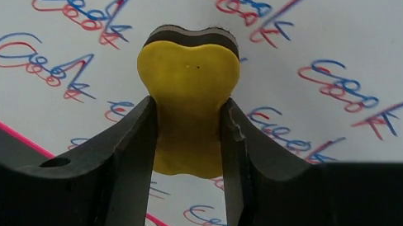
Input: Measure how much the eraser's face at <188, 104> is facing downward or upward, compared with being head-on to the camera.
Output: 34 deg downward
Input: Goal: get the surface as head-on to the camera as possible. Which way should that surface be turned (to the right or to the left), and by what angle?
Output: turn it 8 deg to the right
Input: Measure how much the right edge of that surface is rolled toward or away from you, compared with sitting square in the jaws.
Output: 4 deg toward me
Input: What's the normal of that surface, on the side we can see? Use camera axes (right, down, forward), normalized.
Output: [-0.08, 0.57, -0.82]
